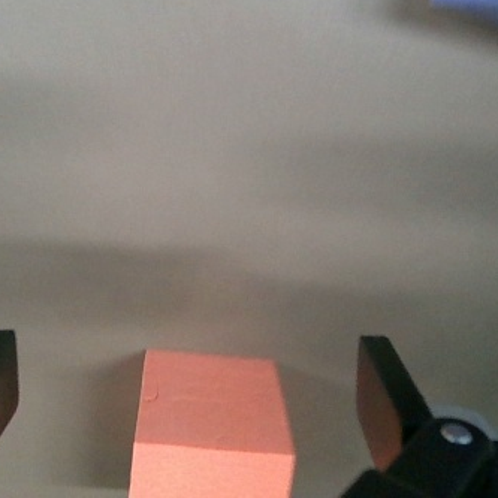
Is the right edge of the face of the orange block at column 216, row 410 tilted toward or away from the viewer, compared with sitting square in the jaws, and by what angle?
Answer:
10 deg away
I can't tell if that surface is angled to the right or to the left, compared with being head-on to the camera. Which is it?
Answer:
right
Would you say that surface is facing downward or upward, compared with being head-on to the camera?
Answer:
up
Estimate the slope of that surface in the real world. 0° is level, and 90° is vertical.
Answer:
87 deg
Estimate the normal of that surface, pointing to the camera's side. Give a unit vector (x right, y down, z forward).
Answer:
x=0.16, y=-0.93, z=-0.33
